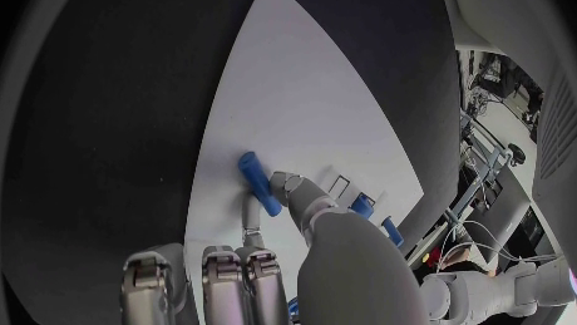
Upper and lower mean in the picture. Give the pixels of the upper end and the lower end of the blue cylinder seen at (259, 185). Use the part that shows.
(244, 154) and (275, 215)

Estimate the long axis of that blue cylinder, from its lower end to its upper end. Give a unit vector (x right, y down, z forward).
(-0.32, -0.77, -0.56)

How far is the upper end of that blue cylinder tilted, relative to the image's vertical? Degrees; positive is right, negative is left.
-27

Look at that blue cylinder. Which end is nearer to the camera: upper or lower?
Upper.

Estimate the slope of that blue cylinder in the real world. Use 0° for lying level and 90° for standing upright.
3 deg.

